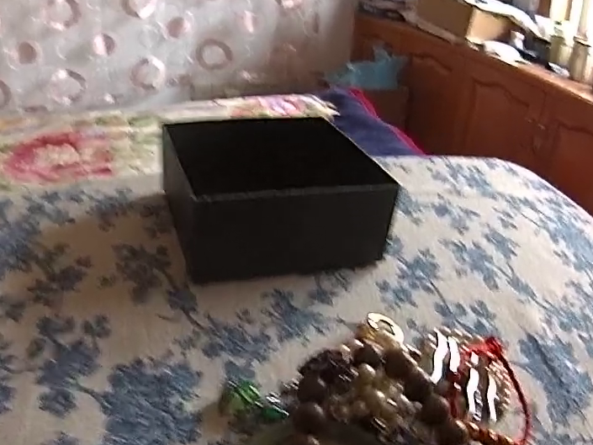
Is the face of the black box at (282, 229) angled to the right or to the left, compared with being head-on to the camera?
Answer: right
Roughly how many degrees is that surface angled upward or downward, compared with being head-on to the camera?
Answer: 33 degrees down
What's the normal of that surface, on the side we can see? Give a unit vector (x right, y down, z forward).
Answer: x=0.34, y=0.51, z=-0.79
